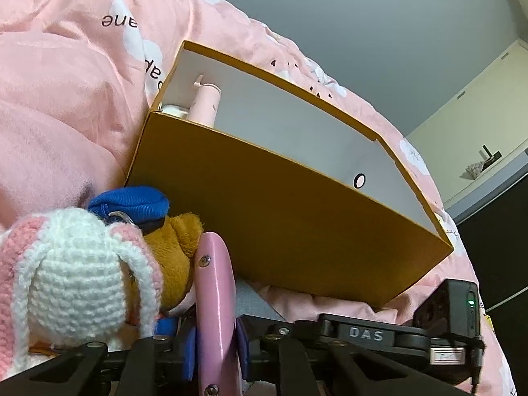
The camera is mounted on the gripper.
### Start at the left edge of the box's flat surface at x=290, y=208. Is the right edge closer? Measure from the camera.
nope

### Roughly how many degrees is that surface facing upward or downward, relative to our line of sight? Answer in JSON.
{"direction": "down", "degrees": 41}

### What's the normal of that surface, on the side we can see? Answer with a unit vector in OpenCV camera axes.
[0.14, 0.61, -0.78]

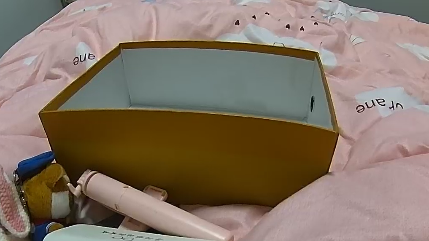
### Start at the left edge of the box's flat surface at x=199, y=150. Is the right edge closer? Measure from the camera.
yep

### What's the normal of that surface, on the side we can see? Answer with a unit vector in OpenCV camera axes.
[-0.21, 0.43, -0.88]

